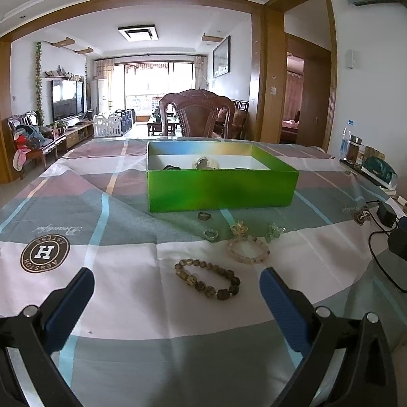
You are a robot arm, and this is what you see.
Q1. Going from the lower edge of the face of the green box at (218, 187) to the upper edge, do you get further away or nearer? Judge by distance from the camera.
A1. nearer

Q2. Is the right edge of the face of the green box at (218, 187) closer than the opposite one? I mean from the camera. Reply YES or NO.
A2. NO

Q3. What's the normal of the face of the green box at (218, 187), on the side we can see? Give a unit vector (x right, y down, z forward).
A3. x=0.23, y=0.53, z=-0.82

